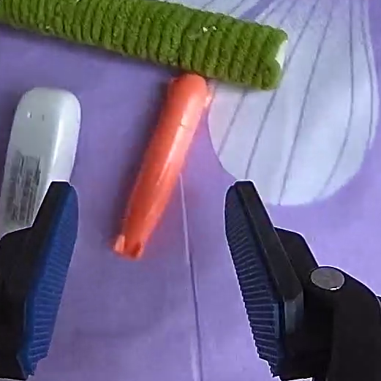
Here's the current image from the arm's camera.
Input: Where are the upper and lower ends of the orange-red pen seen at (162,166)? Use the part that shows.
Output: (195,74) and (127,256)
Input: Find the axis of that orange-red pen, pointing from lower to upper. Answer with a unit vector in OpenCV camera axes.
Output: [0.34, -0.94, -0.05]
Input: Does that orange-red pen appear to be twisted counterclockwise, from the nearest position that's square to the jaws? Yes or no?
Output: no
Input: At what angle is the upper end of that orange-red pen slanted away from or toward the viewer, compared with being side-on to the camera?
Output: toward the viewer by 1 degree
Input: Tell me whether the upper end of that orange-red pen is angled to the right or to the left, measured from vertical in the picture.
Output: to the right
